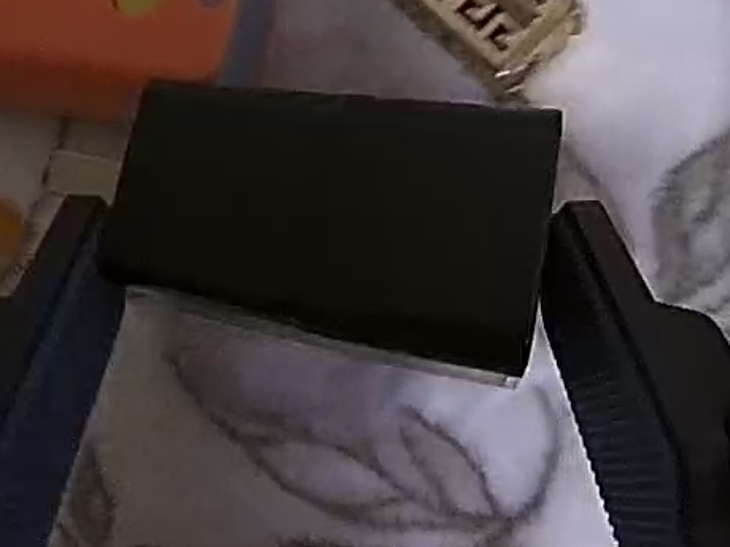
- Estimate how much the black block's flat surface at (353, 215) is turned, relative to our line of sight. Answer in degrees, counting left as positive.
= 14
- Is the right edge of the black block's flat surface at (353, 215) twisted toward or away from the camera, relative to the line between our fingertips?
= Toward
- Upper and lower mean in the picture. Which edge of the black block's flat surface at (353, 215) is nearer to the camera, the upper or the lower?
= Lower
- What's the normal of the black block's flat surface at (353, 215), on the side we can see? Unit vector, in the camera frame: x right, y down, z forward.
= x=-0.23, y=-0.20, z=-0.95
